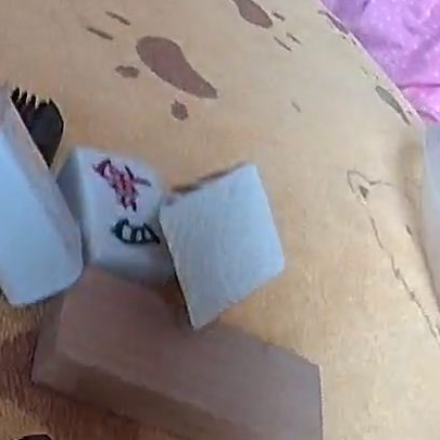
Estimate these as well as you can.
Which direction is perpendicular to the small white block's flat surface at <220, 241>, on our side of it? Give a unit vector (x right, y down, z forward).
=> (0.71, -0.11, -0.70)
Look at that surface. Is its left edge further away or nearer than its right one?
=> Nearer
